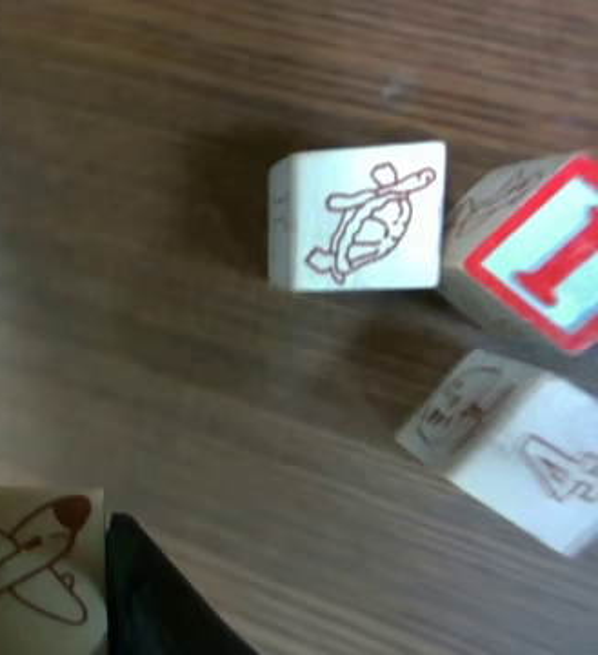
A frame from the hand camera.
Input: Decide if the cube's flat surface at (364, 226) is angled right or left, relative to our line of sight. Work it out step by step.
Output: Normal (right, down, forward): (0.22, 0.14, -0.97)
Result: Right
